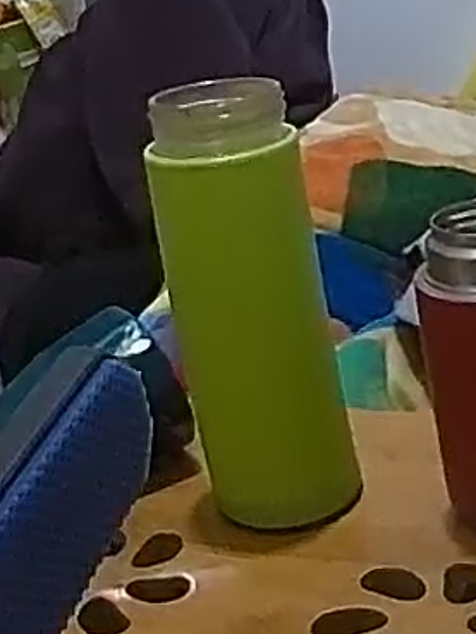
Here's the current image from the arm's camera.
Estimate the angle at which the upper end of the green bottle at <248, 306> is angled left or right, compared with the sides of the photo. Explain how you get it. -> Ends: upper <205, 81>; lower <303, 527>
Result: 12 degrees left
